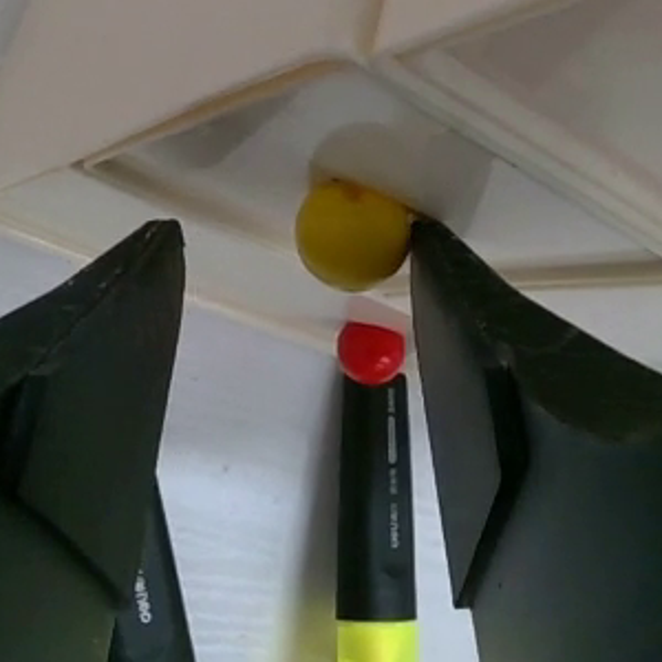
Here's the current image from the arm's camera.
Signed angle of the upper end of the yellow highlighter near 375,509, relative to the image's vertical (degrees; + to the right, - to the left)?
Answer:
-1
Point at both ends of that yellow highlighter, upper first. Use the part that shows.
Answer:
372,374 and 379,661
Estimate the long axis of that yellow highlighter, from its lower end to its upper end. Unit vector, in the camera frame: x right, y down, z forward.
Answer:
x=-0.01, y=-0.98, z=0.22
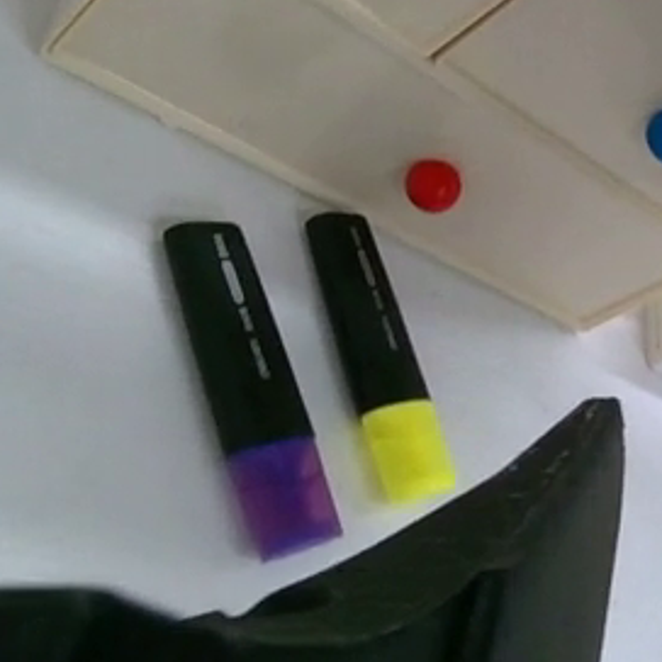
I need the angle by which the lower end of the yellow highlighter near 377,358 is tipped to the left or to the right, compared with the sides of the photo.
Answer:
18° right
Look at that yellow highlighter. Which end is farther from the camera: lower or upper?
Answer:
upper
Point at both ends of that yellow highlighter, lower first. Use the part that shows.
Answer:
423,502 and 330,212
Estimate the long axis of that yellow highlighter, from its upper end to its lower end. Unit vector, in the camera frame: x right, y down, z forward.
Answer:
x=0.27, y=0.92, z=-0.28
